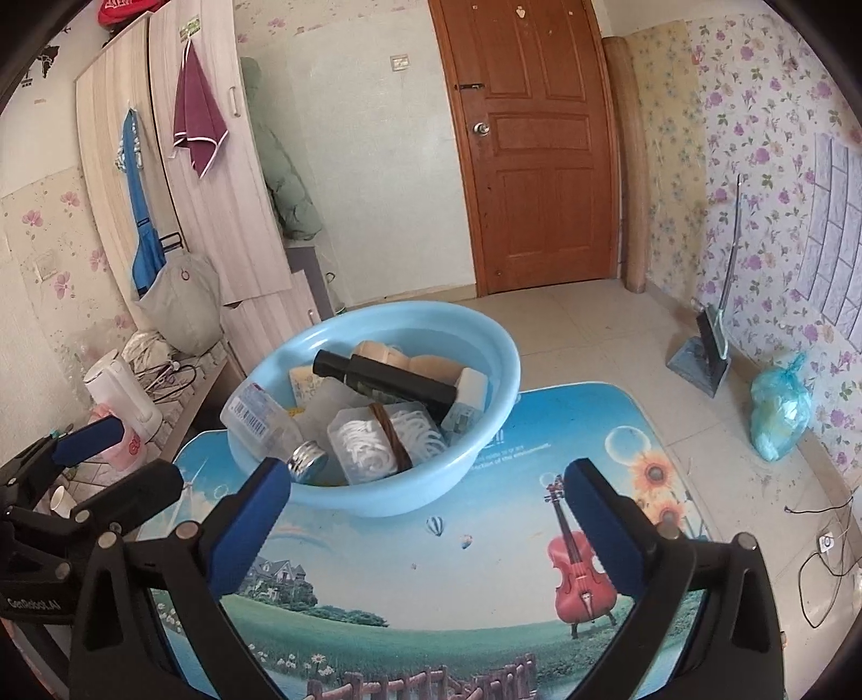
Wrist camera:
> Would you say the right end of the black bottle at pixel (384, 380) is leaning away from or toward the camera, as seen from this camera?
toward the camera
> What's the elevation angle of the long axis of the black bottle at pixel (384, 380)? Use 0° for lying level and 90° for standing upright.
16 deg
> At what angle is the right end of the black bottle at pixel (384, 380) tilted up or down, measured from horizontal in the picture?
down by 16 deg
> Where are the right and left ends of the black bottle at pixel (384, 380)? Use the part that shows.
(455, 400) and (314, 360)
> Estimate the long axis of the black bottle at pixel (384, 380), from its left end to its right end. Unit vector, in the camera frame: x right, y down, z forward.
x=0.96, y=0.25, z=-0.16
